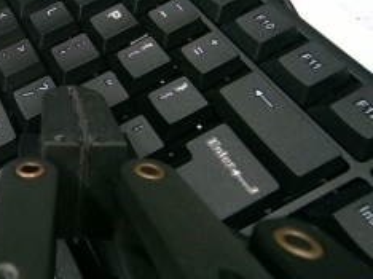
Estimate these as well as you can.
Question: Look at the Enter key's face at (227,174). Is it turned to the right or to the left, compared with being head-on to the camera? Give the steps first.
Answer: Normal (right, down, forward): x=0.18, y=-0.36, z=-0.91
Result: Right

